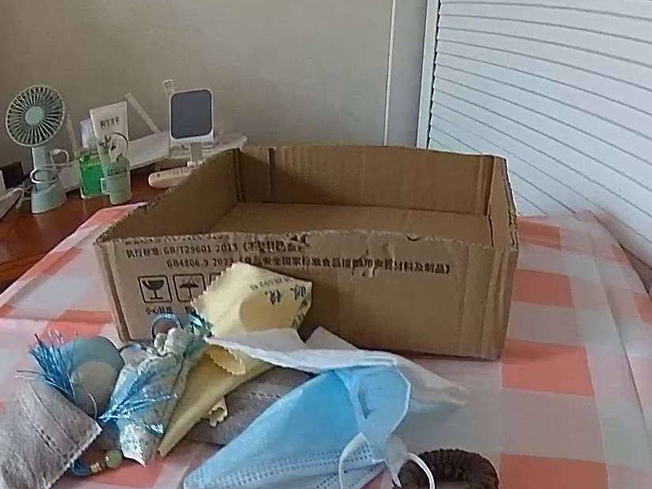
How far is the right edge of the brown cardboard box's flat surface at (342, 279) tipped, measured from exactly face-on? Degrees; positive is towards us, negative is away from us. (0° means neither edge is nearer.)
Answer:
11
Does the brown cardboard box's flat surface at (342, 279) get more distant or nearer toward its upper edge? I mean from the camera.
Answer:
Nearer
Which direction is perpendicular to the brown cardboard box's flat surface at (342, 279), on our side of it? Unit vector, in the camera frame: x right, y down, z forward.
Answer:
(-0.19, 0.39, -0.90)
